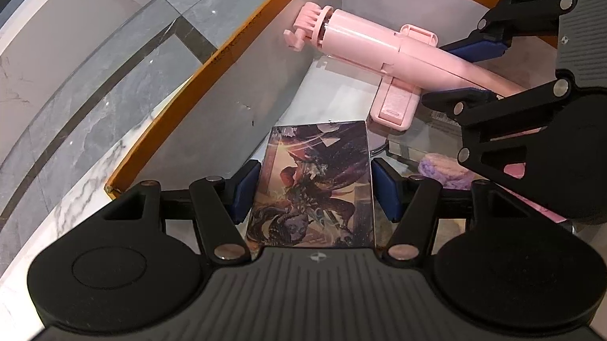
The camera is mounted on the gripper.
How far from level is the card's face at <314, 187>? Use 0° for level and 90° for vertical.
14 degrees.

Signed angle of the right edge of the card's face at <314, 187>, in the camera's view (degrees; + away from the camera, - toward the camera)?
-6

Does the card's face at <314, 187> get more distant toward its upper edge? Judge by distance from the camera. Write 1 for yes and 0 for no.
1

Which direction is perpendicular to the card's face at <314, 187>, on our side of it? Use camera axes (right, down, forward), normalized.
[-0.13, -0.47, -0.87]

